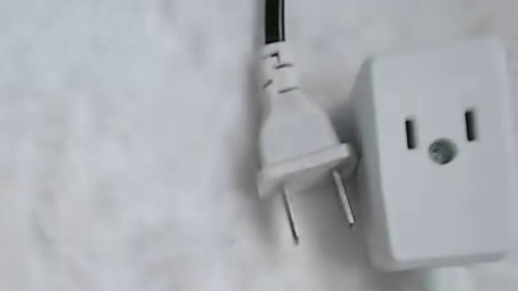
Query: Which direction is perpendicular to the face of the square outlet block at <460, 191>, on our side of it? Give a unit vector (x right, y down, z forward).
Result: (0.02, -0.21, -0.98)
